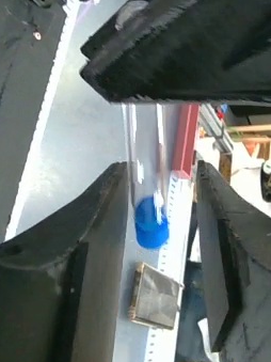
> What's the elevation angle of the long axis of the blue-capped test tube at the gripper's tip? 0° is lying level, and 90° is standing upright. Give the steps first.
Ends: upper column 142, row 102; lower column 152, row 248
Axis, lower to upper (right, down, forward): (-0.07, -0.76, -0.65)
Up: (0.88, 0.01, -0.47)
Result: 14 degrees
